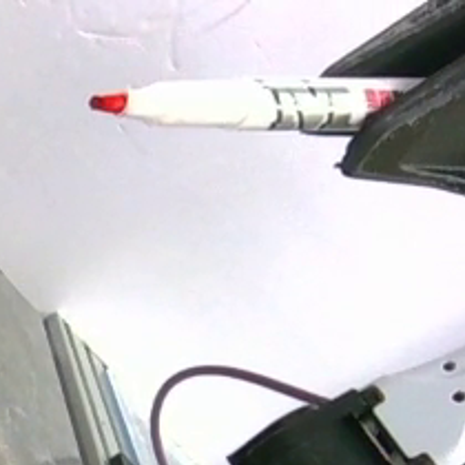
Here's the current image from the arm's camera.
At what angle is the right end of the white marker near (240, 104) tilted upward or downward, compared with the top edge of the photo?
0 degrees
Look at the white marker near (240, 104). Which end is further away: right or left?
right
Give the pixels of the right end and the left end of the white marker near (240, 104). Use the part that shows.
(411, 103) and (89, 105)
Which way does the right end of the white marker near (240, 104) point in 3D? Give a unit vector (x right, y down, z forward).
[0.71, 0.01, 0.70]
